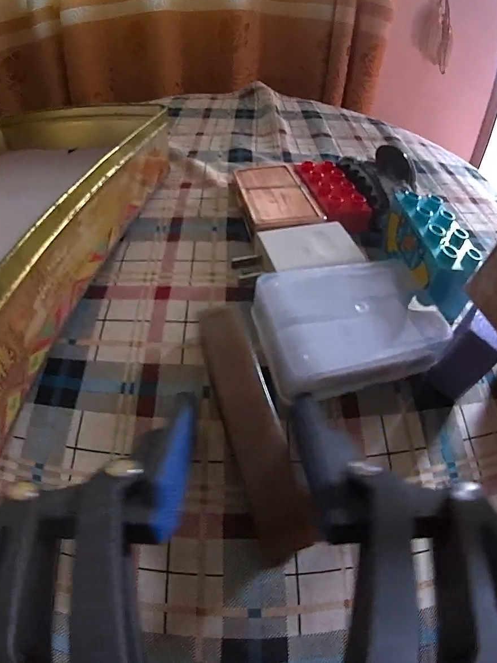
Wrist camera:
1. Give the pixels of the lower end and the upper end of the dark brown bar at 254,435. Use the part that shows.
294,559 and 215,308
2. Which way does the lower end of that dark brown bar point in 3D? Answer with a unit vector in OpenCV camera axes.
x=0.28, y=0.80, z=-0.53
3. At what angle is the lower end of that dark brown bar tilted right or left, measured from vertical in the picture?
Right by 17 degrees
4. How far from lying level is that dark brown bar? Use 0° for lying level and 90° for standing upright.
4 degrees
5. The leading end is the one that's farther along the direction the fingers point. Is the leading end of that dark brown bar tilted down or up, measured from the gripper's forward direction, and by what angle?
Up by 38 degrees
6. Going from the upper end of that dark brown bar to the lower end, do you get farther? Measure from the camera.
No
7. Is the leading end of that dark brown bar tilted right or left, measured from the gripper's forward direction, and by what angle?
Left by 20 degrees
